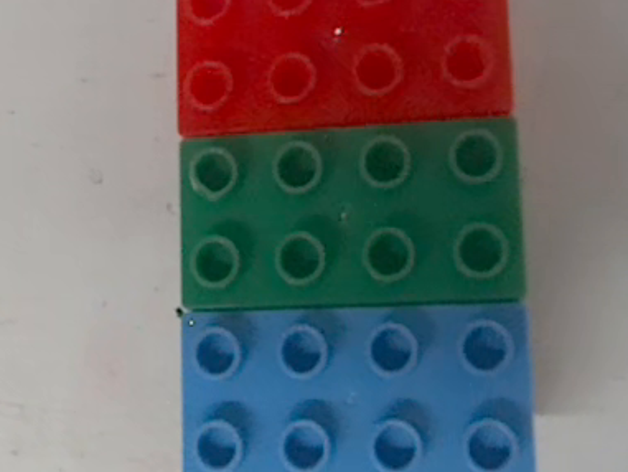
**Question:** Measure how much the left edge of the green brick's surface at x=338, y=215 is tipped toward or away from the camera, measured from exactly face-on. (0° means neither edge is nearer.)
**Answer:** Away by 5°.

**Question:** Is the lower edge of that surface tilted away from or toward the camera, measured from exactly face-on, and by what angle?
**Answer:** Toward by 12°.

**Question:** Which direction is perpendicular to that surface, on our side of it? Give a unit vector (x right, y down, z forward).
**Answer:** [-0.10, -0.19, -0.98]

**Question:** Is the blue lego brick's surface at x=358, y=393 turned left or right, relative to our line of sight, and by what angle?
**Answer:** Left by 4°.

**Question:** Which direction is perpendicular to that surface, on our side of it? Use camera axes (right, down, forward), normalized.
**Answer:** [-0.11, -0.12, -0.99]

